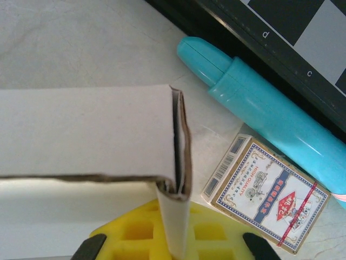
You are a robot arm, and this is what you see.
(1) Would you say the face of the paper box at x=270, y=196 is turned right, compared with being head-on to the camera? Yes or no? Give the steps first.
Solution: Normal (right, down, forward): x=0.18, y=0.05, z=-0.98
Result: yes
